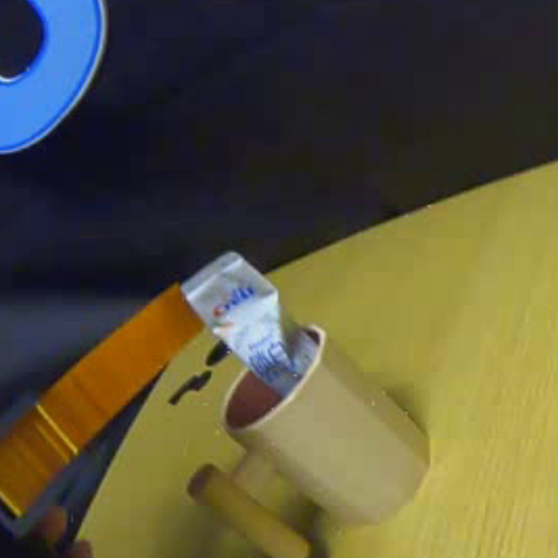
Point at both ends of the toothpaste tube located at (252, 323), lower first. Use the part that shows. (303, 380) and (203, 266)
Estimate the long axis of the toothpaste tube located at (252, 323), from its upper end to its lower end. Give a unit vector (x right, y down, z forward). x=0.61, y=0.78, z=0.16
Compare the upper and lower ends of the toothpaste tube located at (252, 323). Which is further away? lower
